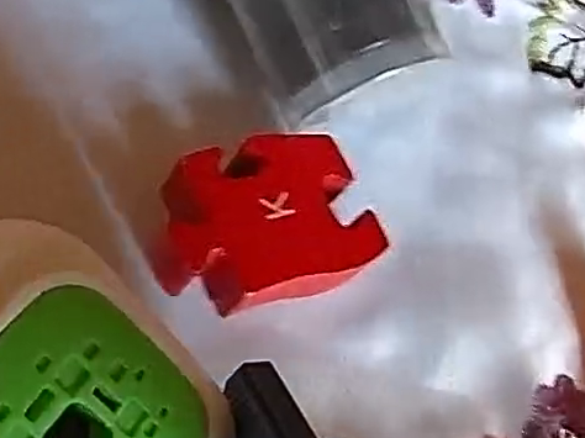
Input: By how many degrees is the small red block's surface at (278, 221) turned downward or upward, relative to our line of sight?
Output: 26° up
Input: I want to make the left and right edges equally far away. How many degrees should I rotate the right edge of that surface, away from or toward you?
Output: Turn it 23° toward me
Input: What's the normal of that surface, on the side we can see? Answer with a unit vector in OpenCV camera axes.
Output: [0.37, -0.41, -0.84]
